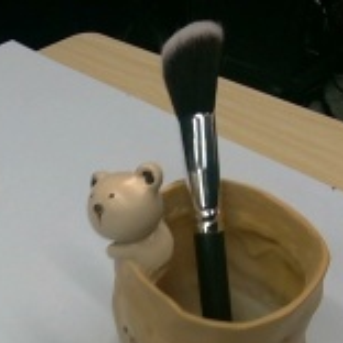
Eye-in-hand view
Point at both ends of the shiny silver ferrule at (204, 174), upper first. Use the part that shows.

(198, 113) and (209, 232)

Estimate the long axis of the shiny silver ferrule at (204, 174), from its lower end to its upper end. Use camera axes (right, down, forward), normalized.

x=-0.12, y=-0.99, z=0.03

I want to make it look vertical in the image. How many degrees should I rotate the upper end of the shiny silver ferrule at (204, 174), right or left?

turn it 6° right

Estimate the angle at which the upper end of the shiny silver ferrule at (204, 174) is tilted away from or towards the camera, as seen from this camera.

1° away from the camera

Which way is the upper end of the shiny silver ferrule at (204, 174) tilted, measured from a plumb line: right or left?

left

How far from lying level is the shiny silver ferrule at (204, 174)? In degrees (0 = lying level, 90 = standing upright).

52°

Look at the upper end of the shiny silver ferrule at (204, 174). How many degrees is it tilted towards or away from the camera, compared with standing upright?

37° away from the camera

